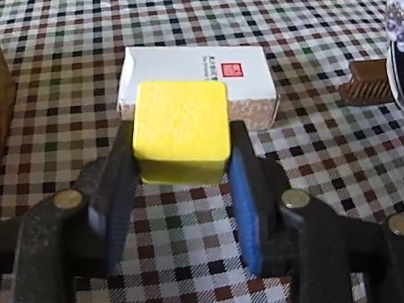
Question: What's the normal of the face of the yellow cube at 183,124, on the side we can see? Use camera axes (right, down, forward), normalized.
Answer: (0.04, -0.33, -0.94)

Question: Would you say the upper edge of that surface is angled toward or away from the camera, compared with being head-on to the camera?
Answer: away

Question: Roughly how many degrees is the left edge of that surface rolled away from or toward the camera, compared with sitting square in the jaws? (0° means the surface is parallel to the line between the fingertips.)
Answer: away by 2°

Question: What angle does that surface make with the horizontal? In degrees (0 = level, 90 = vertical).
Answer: 13°

